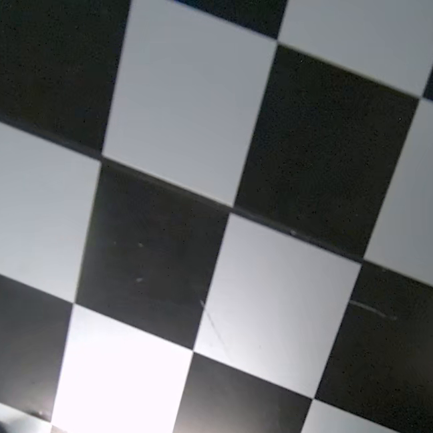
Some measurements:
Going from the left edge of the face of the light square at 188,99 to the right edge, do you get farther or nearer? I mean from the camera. Nearer
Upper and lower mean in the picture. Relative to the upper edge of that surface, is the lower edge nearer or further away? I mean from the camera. Nearer
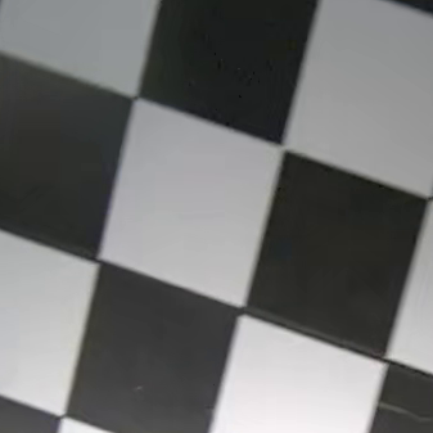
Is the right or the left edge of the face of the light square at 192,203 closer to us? Right
